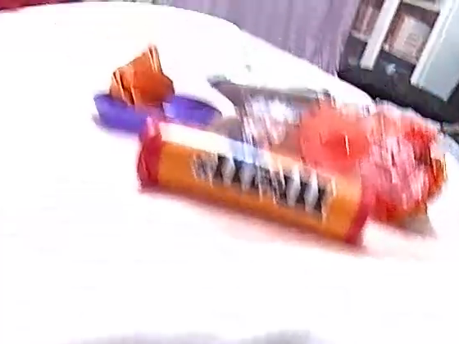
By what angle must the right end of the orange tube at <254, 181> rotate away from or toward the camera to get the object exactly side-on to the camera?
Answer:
turn it 3° away from the camera
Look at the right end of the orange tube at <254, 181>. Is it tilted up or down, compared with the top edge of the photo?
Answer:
down
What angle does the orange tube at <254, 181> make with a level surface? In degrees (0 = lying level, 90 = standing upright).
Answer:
1°
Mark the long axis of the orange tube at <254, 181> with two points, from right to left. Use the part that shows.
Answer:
<367, 224> and <137, 150>
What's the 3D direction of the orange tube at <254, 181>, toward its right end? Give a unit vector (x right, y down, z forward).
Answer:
x=0.95, y=0.30, z=-0.11
